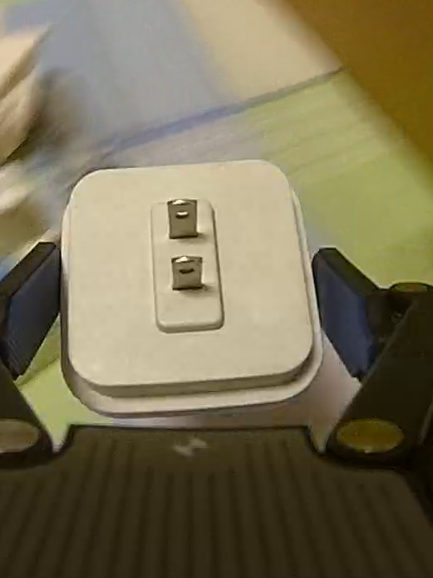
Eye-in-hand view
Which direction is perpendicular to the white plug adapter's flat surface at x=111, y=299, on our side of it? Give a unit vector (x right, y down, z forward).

x=0.07, y=-0.40, z=-0.91

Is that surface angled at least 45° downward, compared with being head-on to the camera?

No.

